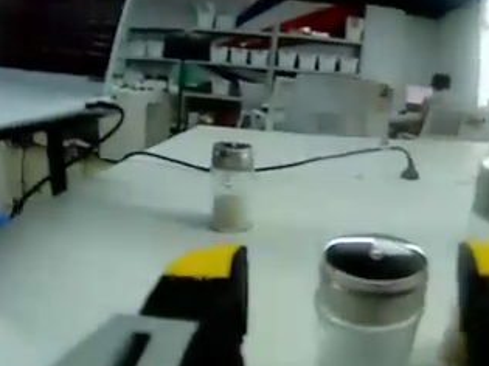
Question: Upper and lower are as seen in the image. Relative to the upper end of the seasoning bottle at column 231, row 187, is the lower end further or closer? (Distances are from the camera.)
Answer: further

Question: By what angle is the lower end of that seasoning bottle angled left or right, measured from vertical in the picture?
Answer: 2 deg left

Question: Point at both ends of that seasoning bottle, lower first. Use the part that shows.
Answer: column 230, row 232 and column 233, row 142

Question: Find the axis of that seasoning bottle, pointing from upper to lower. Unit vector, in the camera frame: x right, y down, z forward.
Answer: x=-0.06, y=0.96, z=0.27

